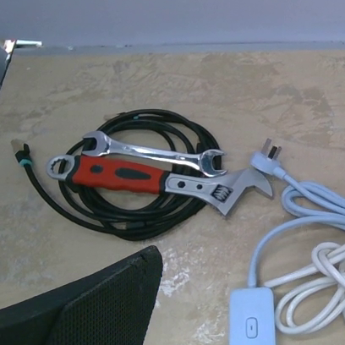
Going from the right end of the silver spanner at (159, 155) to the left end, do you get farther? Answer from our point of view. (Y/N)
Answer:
Y
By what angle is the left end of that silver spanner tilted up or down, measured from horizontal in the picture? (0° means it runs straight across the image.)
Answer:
Up by 10°
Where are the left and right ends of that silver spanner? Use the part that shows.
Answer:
(82, 141) and (227, 167)
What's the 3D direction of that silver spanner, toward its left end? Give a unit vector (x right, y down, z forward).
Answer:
x=-0.95, y=-0.17, z=0.27
